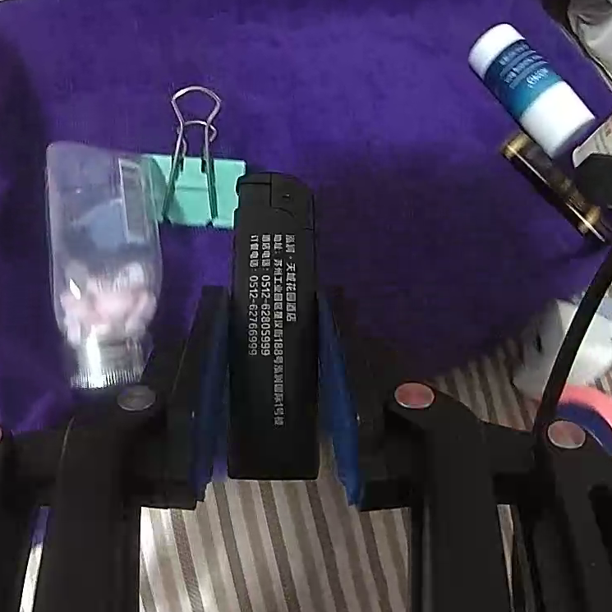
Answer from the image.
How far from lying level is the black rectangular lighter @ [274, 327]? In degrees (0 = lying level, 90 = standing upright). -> 4°
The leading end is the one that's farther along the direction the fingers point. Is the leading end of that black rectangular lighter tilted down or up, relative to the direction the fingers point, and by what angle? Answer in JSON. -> {"direction": "up", "degrees": 45}
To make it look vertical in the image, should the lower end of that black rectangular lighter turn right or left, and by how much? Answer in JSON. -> {"turn": "right", "degrees": 2}
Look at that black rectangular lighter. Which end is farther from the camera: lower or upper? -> upper
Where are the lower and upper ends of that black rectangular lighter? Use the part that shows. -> [269, 481] and [279, 172]
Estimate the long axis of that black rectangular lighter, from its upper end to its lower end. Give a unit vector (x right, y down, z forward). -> x=-0.01, y=0.97, z=-0.26
